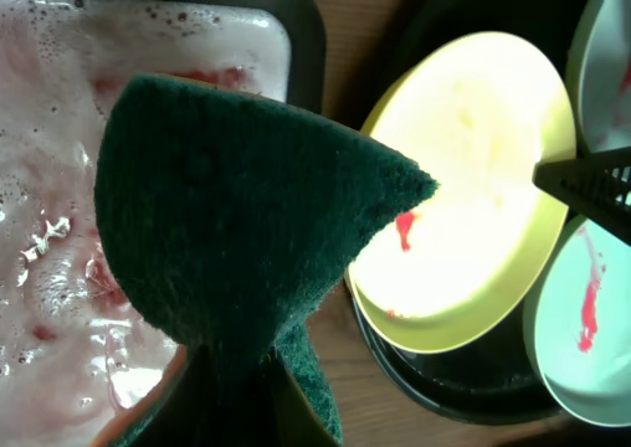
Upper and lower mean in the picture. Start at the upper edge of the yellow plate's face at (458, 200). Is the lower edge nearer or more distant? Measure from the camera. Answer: more distant
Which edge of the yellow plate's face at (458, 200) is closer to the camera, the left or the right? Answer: the left edge
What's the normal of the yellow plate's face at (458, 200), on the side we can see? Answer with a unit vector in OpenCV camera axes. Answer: (0.43, 0.24, -0.87)
